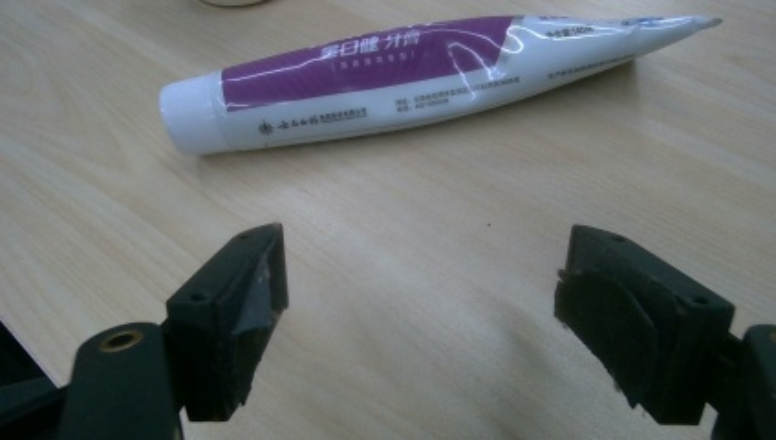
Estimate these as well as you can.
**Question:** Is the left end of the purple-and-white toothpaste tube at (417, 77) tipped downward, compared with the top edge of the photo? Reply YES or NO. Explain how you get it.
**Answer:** Ends: left (164, 124); right (719, 22)
Result: YES

